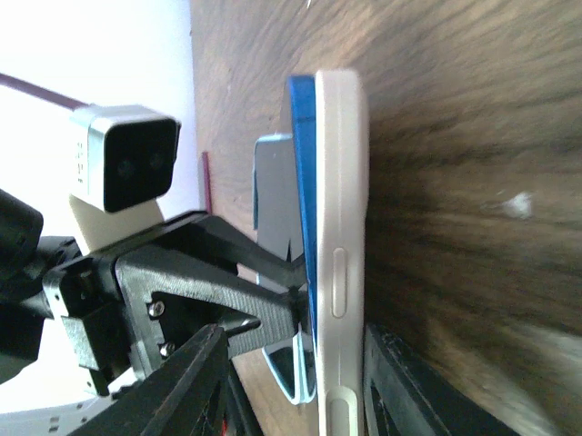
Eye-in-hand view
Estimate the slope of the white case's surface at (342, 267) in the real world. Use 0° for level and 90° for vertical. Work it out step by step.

Normal (right, down, forward): x=-0.06, y=0.13, z=-0.99
Up: x=-0.94, y=0.06, z=-0.34
Result: 66°

